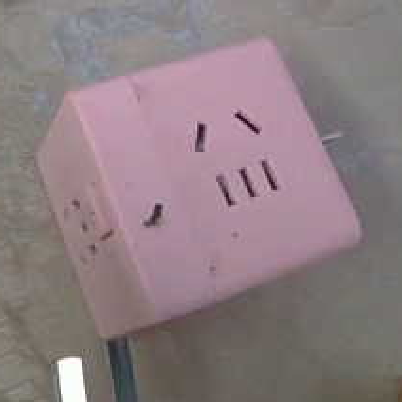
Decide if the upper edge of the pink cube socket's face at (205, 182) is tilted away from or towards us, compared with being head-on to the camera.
Away

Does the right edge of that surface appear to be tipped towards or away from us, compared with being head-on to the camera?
Away

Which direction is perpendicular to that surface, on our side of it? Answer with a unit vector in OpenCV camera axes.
[0.34, -0.26, -0.91]

